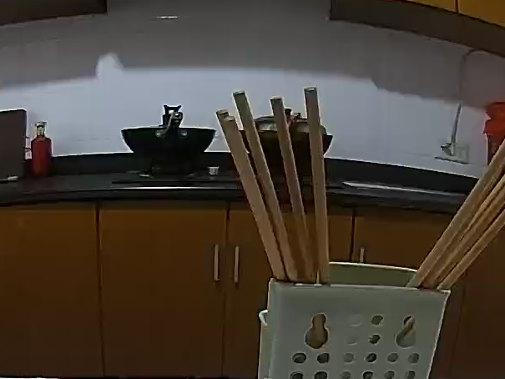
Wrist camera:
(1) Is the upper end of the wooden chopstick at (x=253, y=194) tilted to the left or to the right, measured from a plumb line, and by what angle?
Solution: 20° left.
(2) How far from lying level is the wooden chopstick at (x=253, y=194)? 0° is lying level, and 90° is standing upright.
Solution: 62°.
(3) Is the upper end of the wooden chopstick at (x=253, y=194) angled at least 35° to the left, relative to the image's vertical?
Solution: No.
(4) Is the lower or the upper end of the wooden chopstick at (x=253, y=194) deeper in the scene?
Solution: Lower.
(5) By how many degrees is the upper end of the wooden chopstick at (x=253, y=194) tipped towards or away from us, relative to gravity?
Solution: 21° towards.
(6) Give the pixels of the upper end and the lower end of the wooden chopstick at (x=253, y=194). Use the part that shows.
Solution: (x=223, y=109) and (x=281, y=281)
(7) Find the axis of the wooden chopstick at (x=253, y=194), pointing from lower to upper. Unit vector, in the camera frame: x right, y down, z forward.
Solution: x=-0.29, y=-0.88, z=-0.39
